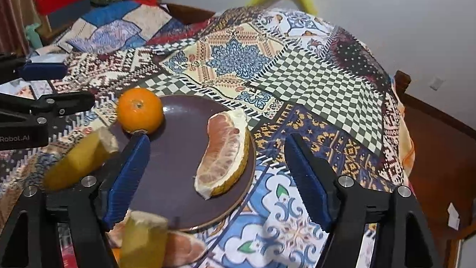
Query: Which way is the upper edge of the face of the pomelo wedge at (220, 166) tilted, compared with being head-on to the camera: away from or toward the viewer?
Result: Away.
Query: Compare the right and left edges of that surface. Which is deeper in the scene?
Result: Left.
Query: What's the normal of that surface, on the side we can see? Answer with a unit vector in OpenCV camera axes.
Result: [-0.38, -0.59, -0.71]
